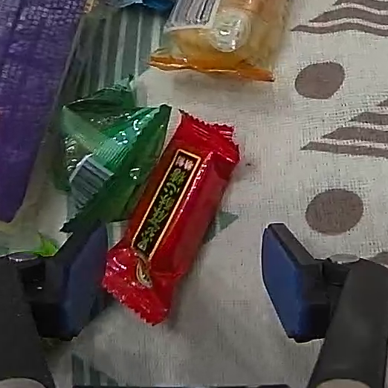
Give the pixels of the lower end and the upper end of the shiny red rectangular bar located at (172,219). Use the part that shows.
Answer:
(127,315) and (216,122)
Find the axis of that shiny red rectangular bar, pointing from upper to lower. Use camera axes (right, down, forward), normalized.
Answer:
[-0.41, 0.91, 0.03]
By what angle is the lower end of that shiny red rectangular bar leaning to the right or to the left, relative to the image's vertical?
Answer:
25 deg left
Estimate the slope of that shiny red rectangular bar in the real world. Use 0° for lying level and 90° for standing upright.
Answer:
5 deg
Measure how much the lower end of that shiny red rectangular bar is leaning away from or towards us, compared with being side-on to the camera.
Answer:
5 deg away
